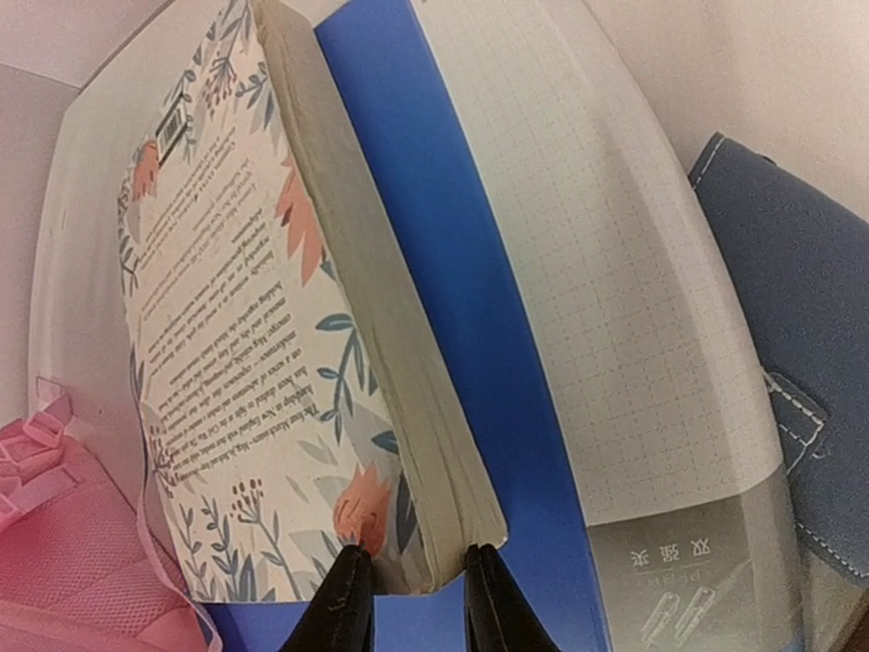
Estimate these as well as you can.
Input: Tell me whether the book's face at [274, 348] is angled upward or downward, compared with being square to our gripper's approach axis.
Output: Up.
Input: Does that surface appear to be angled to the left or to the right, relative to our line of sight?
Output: Left.
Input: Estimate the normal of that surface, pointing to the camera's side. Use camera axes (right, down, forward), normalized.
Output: x=-0.55, y=-0.01, z=-0.84
